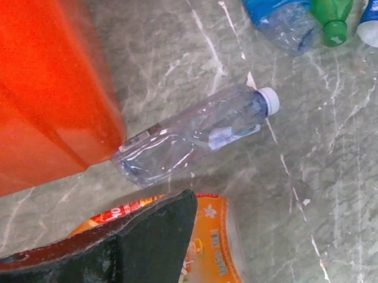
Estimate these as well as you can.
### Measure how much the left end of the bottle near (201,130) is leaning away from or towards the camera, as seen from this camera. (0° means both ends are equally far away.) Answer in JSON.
{"direction": "towards", "degrees": 6}

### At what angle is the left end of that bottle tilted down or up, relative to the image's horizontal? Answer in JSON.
{"direction": "down", "degrees": 27}

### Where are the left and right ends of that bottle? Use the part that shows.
(119,172) and (275,92)

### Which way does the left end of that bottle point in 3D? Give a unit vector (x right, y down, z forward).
[-0.87, 0.48, -0.05]

